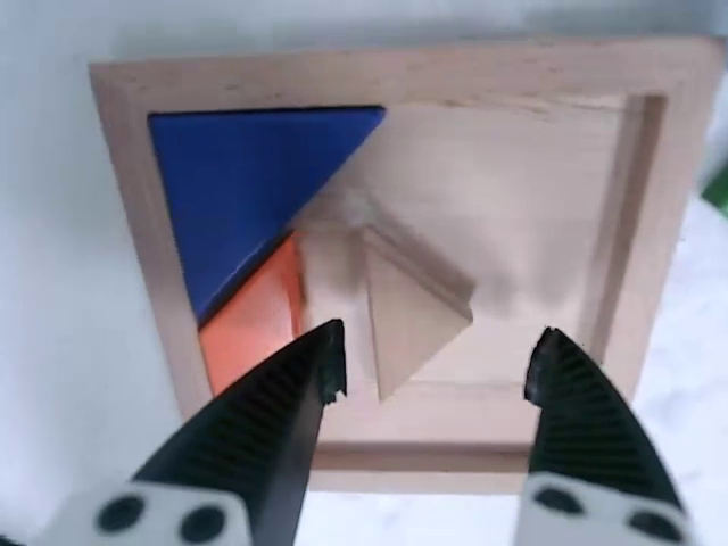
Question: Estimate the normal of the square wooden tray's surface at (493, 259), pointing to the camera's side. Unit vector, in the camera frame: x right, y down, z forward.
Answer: x=-0.04, y=0.47, z=-0.88

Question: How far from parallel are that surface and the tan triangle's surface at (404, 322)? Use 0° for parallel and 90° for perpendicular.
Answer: 4 deg

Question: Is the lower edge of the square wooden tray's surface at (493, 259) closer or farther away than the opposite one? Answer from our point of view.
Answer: farther away

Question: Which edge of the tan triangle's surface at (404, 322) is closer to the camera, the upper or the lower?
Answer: the upper edge

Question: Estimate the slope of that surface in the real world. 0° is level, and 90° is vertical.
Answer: 3 deg

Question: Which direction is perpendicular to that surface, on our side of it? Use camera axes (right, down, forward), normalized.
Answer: x=-0.01, y=0.42, z=-0.91

